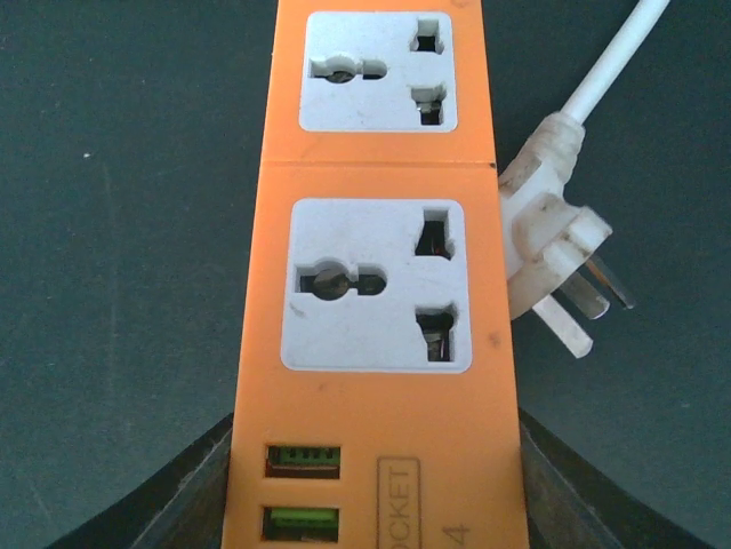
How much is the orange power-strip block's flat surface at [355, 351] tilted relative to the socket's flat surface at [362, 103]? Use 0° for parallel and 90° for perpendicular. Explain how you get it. Normal (right, down, forward): [-0.01, -0.31, -0.95]
Other normal: [0.01, -0.29, -0.96]
Result: 2°.
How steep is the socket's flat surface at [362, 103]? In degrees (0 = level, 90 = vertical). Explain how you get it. Normal (right, down, forward): [0.01, -0.29, -0.96]
Up: [-0.14, -0.06, -0.99]
Result: 16°.
